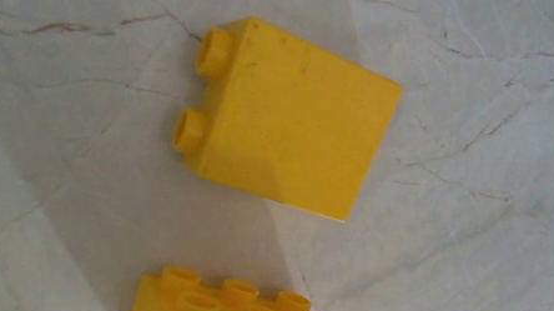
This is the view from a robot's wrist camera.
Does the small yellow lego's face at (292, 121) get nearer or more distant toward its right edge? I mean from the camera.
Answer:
more distant
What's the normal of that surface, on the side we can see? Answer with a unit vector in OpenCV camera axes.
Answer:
x=0.37, y=0.16, z=-0.91
